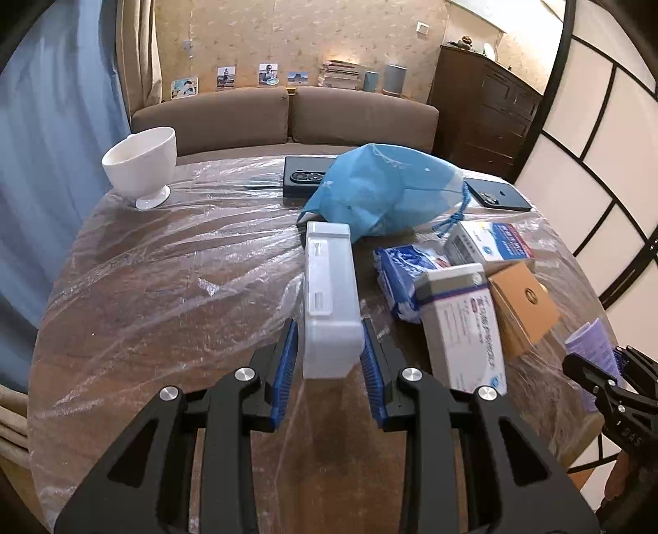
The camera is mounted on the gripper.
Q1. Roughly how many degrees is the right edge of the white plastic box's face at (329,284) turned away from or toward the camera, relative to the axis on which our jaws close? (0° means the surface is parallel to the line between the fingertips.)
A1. 3° away

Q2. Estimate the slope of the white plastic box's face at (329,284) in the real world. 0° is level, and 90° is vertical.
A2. 5°

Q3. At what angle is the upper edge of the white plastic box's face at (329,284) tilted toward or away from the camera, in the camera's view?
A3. 39° away

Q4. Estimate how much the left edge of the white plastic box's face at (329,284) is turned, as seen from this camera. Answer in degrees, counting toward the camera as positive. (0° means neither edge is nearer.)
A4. 5

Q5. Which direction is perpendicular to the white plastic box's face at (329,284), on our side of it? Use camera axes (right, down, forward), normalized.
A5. (0.07, -0.68, -0.73)

